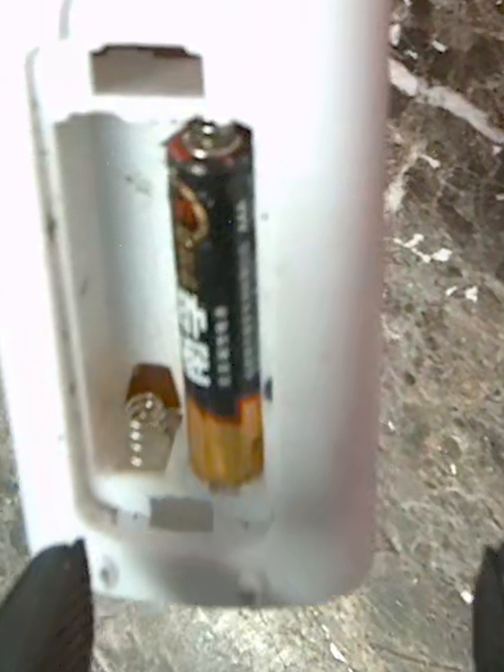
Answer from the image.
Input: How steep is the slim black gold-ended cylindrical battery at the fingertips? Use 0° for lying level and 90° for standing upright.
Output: 29 deg
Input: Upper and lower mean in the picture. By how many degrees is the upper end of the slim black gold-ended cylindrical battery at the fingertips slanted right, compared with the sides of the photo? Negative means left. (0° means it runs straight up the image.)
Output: -3
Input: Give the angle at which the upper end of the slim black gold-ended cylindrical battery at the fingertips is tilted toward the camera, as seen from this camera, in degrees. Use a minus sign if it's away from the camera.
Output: 35
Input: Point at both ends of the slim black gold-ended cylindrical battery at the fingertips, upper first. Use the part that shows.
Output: column 208, row 119 and column 226, row 489
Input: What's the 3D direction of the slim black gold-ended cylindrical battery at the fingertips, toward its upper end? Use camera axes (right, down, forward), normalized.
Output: x=-0.03, y=-0.81, z=-0.58
